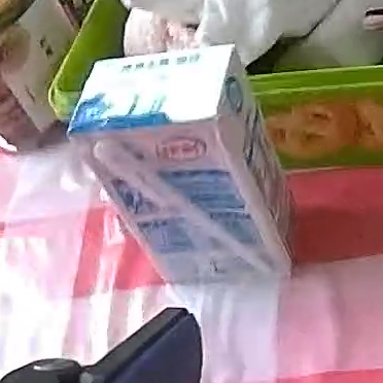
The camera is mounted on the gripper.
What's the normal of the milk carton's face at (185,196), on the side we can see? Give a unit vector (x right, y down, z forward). x=-0.17, y=0.77, z=-0.61
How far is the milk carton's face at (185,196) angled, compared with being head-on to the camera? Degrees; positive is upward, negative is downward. -52
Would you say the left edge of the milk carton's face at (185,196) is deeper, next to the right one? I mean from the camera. Yes
